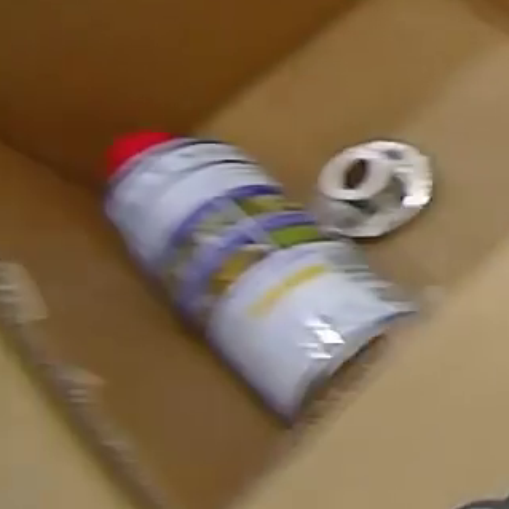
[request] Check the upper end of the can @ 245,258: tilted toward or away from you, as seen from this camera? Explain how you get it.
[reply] Ends: upper 131,132; lower 354,371
Axis, lower to upper (right, down, forward): [-0.47, -0.59, 0.66]
Result: Away from me
